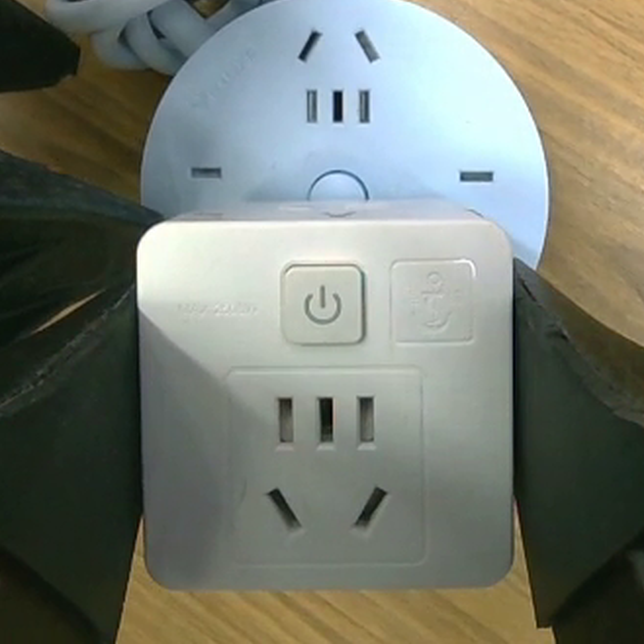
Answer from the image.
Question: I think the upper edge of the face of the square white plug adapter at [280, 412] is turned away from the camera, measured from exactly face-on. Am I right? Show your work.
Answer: Normal (right, down, forward): (-0.07, 0.10, -0.99)
Result: no

